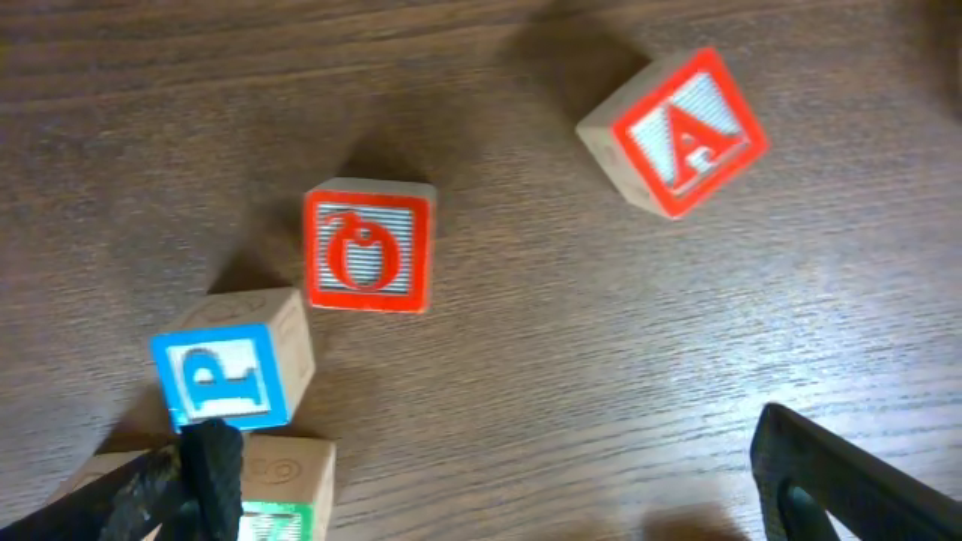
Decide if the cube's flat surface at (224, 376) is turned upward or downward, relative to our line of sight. down
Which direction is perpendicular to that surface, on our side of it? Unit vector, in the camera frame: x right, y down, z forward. [0.08, 0.27, -0.96]
